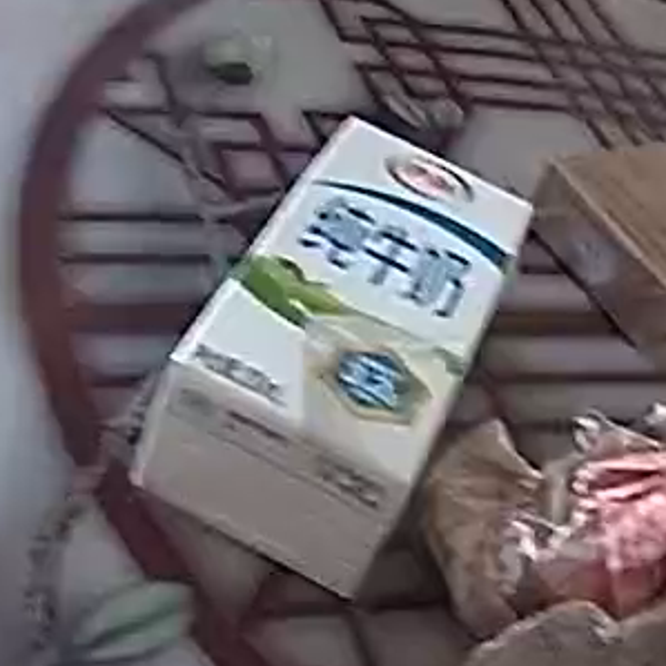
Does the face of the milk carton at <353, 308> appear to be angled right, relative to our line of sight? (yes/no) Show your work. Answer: Normal (right, down, forward): (0.31, -0.70, -0.64)
Result: Yes
